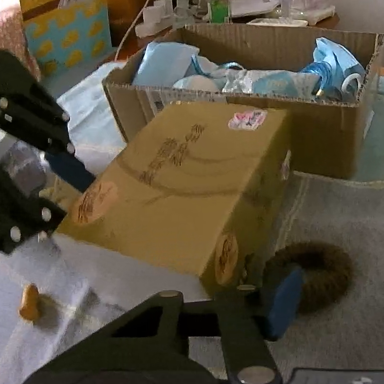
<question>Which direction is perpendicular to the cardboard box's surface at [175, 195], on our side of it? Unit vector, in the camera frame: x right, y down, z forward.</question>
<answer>[-0.23, -0.72, -0.65]</answer>
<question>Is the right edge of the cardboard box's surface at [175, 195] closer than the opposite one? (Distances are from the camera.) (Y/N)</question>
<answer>Y</answer>
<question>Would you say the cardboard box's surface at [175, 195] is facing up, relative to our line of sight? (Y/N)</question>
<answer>Y</answer>
